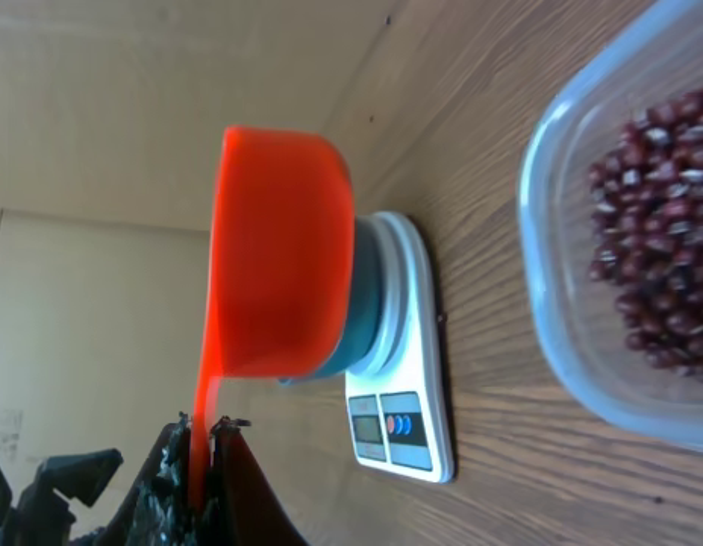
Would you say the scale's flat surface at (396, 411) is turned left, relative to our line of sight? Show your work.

Normal (right, down, forward): x=-0.92, y=0.03, z=-0.40
Result: yes

